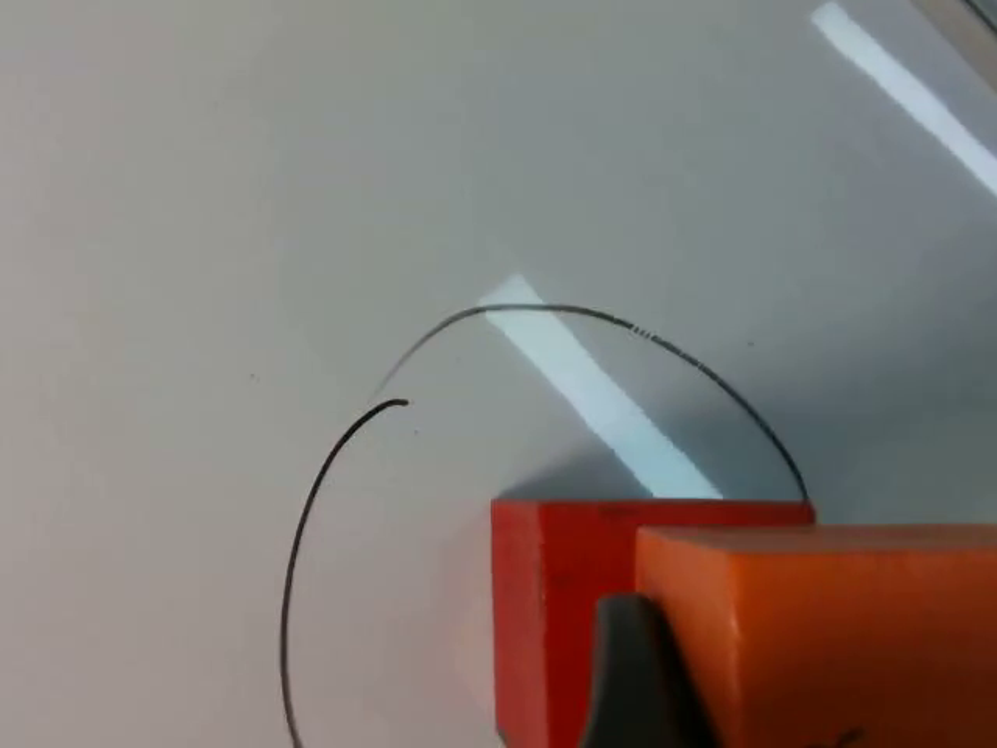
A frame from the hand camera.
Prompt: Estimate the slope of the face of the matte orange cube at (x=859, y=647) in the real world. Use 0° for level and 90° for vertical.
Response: 17°

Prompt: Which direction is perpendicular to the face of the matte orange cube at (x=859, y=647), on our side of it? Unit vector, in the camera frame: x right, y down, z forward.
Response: (-0.12, -0.23, -0.96)

